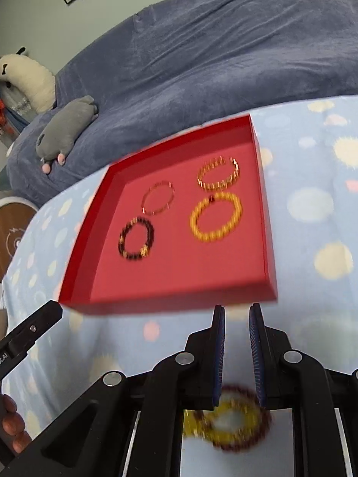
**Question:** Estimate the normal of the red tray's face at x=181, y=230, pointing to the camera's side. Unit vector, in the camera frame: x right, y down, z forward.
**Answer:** (-0.49, -0.53, -0.70)

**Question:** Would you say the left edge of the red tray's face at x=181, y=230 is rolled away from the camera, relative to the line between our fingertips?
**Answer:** Yes.

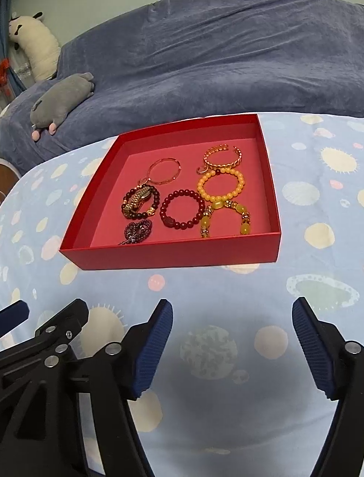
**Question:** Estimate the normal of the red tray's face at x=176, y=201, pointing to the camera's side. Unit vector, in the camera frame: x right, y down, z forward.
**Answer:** (-0.27, -0.56, -0.78)

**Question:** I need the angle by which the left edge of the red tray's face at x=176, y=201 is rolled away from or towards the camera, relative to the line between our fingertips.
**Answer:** Away by 5 degrees.

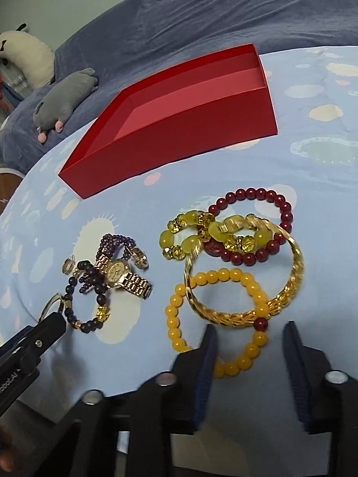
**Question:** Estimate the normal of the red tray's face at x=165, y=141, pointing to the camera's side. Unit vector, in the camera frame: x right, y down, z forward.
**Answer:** (-0.09, 0.83, -0.55)

